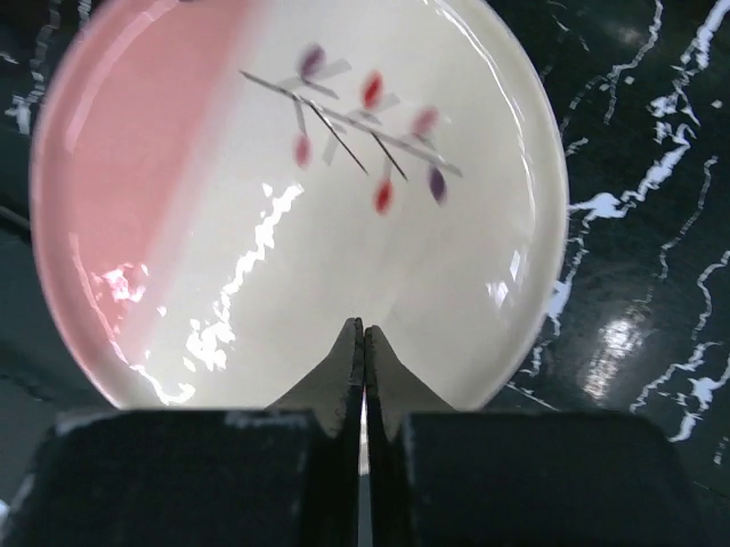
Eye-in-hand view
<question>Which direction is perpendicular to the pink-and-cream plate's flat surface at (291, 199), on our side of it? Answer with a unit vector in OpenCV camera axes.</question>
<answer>x=-0.11, y=0.10, z=-0.99</answer>
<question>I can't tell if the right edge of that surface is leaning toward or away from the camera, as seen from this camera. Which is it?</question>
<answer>Toward the camera</answer>
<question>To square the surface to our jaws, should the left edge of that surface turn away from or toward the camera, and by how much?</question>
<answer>Turn it toward the camera by 6 degrees</answer>
